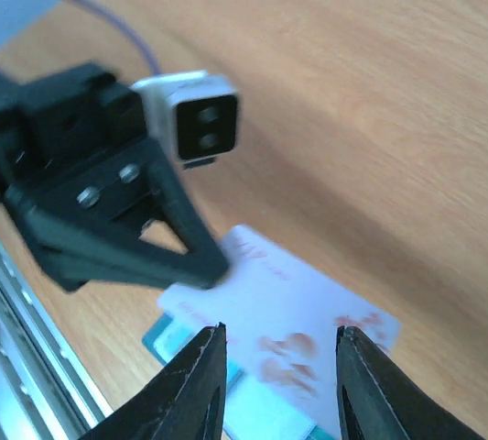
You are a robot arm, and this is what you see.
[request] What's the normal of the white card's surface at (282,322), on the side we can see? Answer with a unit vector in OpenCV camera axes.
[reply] x=0.06, y=-0.67, z=-0.74
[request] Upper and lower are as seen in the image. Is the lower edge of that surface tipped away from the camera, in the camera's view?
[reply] no
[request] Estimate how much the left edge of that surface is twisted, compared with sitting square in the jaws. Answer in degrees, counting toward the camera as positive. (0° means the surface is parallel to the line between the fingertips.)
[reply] 8
